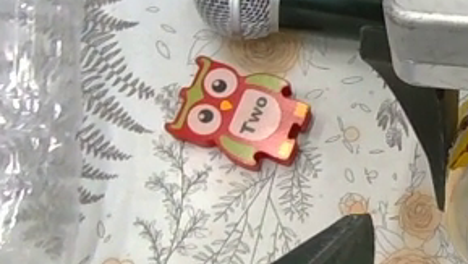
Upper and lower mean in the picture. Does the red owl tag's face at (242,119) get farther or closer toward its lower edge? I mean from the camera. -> Closer.
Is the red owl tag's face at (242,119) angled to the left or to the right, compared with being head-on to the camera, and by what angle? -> 8 degrees to the left.
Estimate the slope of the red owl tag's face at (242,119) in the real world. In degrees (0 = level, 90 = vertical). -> 1 degree.
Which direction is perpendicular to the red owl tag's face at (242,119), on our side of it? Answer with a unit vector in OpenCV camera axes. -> [-0.15, -0.23, -0.96]
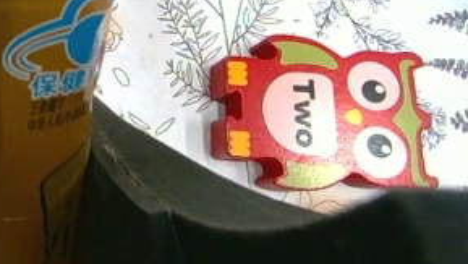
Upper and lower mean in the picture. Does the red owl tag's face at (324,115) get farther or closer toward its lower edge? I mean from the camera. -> Closer.
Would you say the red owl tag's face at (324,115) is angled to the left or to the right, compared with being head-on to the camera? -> To the right.
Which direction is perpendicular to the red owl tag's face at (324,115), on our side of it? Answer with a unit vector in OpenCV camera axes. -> [0.32, -0.12, -0.94]
